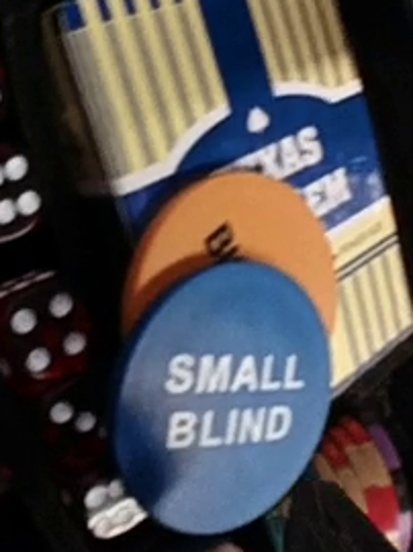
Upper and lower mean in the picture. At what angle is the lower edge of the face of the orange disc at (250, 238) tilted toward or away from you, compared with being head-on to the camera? 3 degrees toward
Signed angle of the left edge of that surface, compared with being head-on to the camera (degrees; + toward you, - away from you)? 42
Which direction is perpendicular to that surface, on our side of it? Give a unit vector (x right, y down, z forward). x=0.62, y=0.00, z=-0.78
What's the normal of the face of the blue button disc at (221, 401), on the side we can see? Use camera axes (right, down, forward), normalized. x=0.62, y=0.06, z=-0.78
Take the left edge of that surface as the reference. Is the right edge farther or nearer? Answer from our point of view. farther
